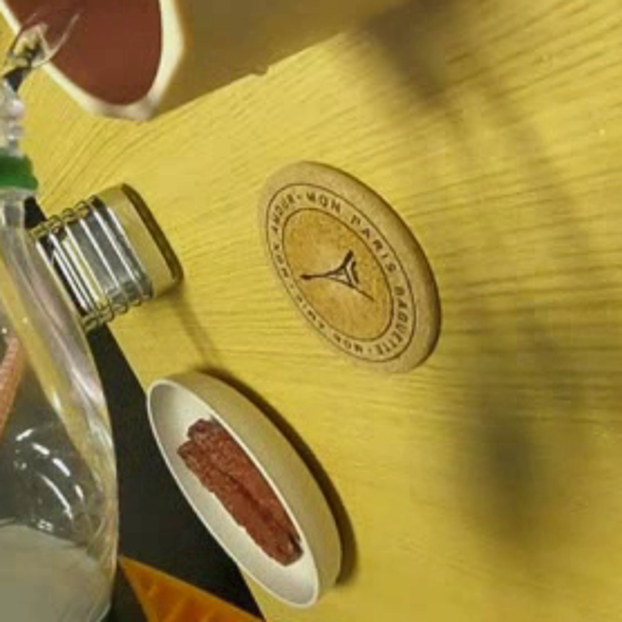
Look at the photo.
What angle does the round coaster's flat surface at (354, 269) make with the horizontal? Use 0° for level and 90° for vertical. 1°.
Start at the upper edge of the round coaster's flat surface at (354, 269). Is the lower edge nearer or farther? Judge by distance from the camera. Farther.
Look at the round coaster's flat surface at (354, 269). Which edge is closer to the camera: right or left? Right.
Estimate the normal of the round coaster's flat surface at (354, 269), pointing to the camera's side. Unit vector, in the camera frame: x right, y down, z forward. x=-0.74, y=0.46, z=-0.48
